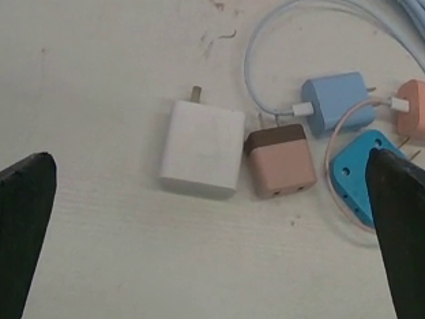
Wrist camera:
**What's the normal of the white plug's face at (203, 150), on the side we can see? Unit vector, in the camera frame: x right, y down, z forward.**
x=0.12, y=-0.24, z=-0.96

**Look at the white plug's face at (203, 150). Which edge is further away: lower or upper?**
The upper edge.

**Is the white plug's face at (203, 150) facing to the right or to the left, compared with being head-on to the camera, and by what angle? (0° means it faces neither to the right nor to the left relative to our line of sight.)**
6 degrees to the right.

